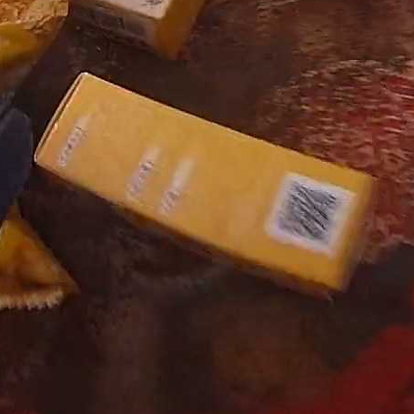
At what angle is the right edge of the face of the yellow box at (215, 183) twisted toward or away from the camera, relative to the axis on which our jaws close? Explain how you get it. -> Normal (right, down, forward): x=-0.16, y=-0.19, z=-0.97
Line between the fingertips: x=1.00, y=0.02, z=-0.07
Result: 5 degrees toward
